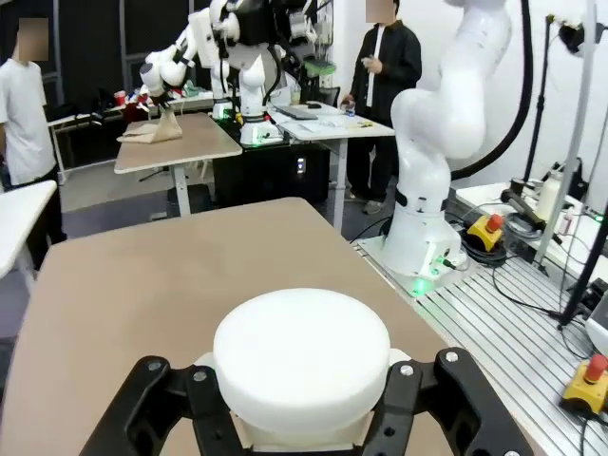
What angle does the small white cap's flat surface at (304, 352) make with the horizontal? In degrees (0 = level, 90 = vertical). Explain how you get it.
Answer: Normal (right, down, forward): [-0.04, -0.88, -0.47]
Up: [-0.01, -0.88, -0.48]
Result: 2°
